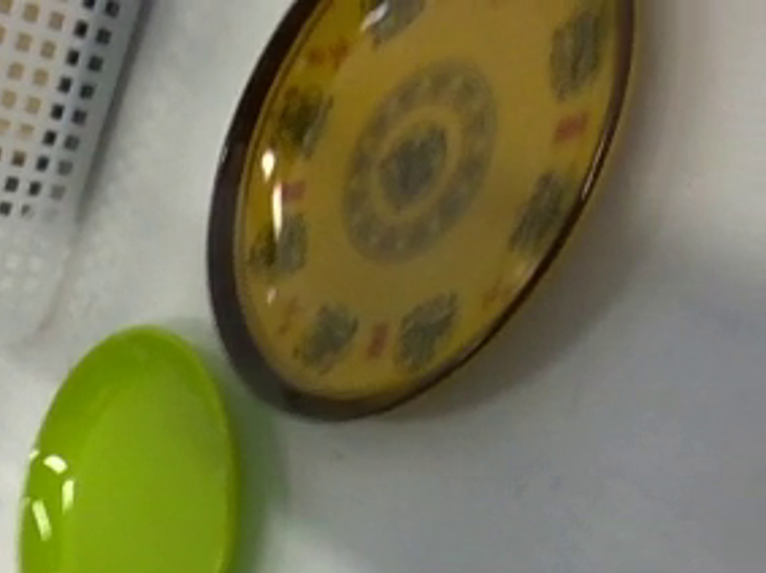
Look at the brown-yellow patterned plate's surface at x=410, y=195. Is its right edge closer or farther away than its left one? Closer
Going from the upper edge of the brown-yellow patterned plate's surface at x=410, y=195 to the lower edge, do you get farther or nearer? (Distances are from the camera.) Nearer
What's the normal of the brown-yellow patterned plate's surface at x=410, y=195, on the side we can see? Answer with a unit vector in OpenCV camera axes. [-0.69, -0.23, -0.69]
